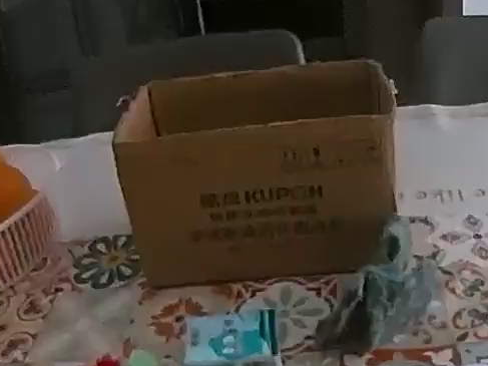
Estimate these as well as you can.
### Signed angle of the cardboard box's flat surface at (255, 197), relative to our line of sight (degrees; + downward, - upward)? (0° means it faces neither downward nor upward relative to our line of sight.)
32

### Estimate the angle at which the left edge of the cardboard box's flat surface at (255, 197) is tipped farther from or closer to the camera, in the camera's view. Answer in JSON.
{"direction": "farther", "degrees": 4}

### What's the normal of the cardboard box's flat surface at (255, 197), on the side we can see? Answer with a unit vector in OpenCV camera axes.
(-0.08, 0.50, -0.86)

